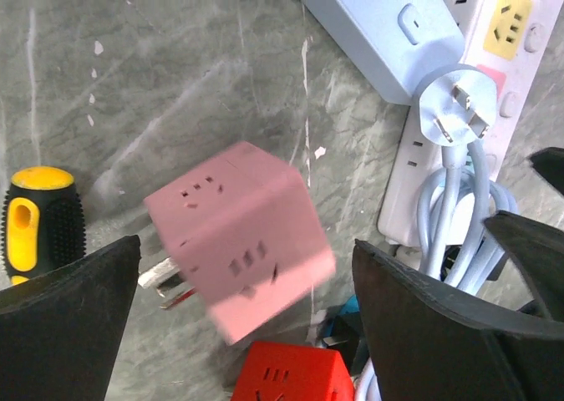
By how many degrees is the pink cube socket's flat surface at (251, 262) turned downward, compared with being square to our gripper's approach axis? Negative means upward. -36
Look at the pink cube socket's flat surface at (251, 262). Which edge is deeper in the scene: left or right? The right edge
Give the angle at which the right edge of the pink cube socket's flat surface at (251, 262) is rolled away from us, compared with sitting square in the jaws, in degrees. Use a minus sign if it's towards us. 23
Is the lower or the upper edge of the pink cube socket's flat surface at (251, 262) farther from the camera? The lower edge
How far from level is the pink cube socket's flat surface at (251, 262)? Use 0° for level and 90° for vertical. 8 degrees
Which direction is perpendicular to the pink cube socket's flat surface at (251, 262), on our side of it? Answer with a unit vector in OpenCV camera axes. x=0.44, y=0.23, z=-0.87
